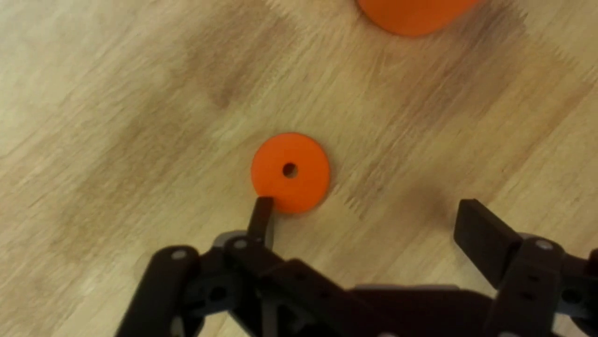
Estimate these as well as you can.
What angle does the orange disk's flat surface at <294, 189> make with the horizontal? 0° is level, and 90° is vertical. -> 1 deg
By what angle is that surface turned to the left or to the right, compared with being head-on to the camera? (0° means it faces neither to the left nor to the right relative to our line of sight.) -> 0 deg
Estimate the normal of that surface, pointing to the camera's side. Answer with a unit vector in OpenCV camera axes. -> x=0.01, y=-0.05, z=-1.00
